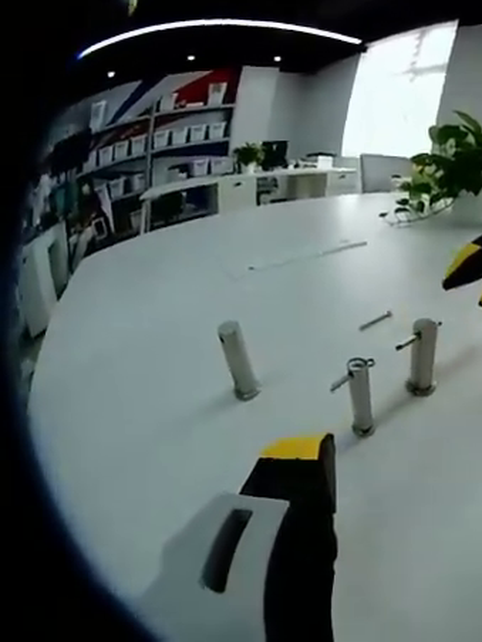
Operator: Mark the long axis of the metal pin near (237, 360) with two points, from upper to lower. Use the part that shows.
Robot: (227, 321) and (250, 398)
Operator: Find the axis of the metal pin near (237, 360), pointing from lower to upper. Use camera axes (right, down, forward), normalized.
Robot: x=-0.20, y=-0.86, z=-0.47
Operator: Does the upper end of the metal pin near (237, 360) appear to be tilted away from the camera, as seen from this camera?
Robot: no
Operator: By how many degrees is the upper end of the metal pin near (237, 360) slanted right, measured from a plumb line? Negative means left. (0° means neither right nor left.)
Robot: 0
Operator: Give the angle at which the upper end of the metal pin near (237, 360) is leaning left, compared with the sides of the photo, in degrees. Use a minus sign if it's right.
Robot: 17
